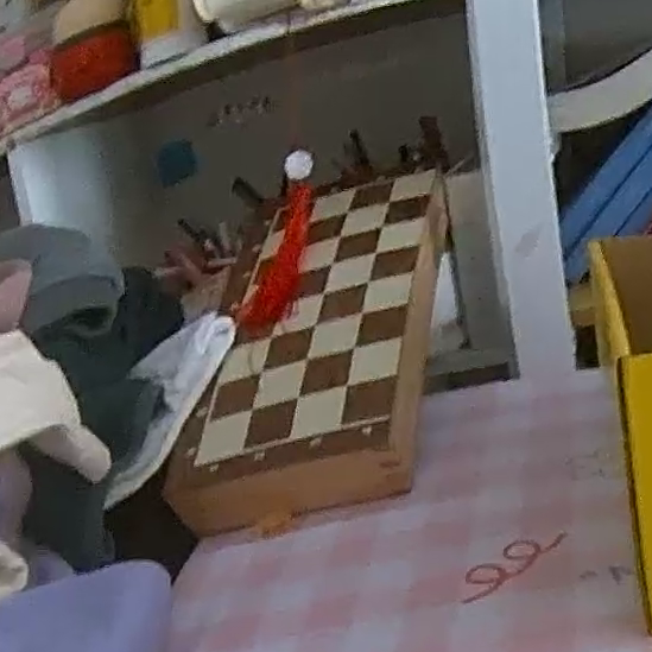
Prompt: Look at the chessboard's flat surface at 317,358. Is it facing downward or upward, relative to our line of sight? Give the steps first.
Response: Normal (right, down, forward): (-0.35, -0.72, -0.60)
Result: Upward

